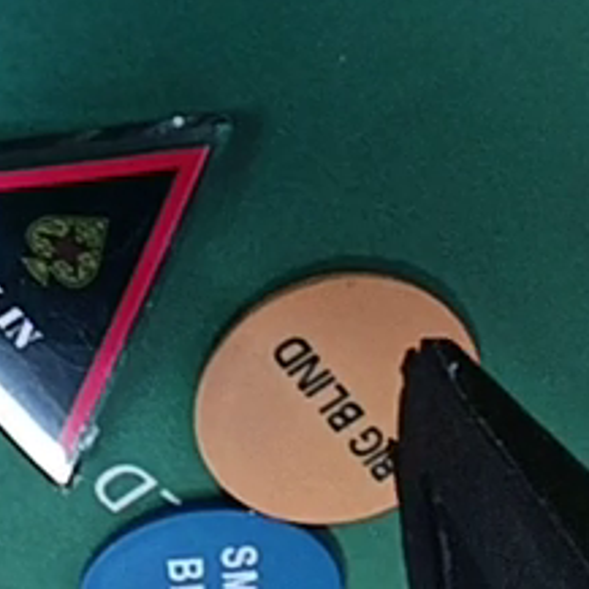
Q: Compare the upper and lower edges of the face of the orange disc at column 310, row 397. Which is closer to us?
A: Upper.
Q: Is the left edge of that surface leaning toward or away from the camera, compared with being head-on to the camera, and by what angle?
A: Toward by 11 degrees.
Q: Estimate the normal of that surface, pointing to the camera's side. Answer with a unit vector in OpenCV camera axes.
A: x=0.16, y=0.37, z=-0.92
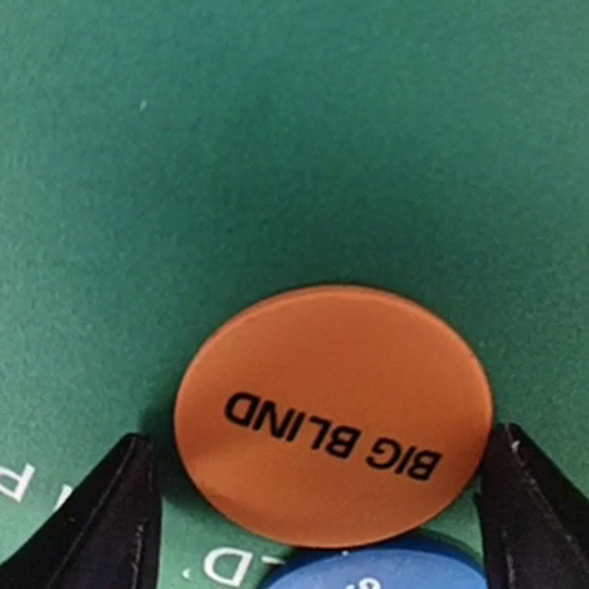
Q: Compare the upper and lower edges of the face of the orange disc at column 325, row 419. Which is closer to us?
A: Upper.
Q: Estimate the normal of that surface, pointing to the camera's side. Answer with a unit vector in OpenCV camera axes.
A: x=-0.01, y=0.34, z=-0.94
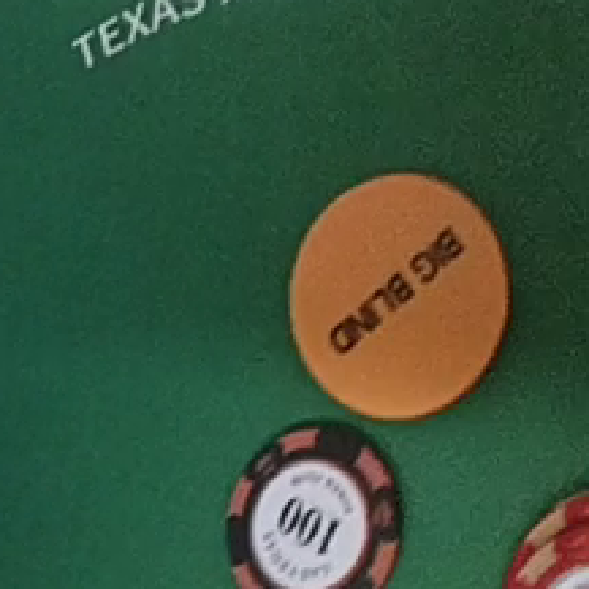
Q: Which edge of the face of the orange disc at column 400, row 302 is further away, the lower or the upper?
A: Upper.
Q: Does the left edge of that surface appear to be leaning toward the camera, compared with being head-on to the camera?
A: No.
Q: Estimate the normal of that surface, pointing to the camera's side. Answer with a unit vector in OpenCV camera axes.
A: x=-0.37, y=-0.21, z=-0.90
